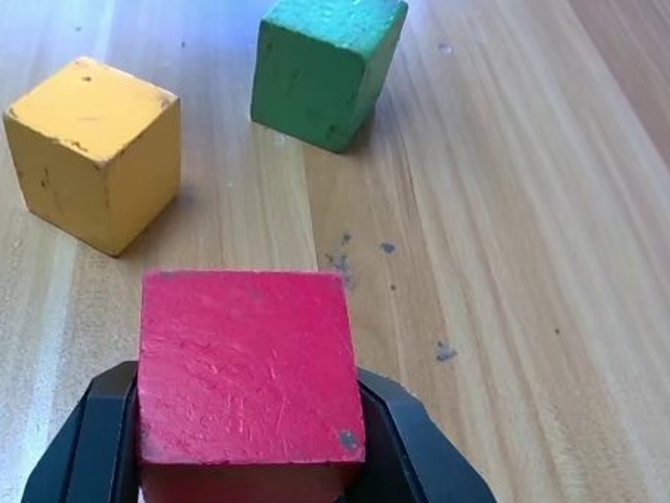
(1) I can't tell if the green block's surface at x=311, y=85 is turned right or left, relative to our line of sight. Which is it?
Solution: Left
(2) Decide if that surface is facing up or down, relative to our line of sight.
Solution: Down
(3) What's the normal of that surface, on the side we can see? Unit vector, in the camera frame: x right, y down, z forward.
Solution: (-0.38, 0.64, -0.66)
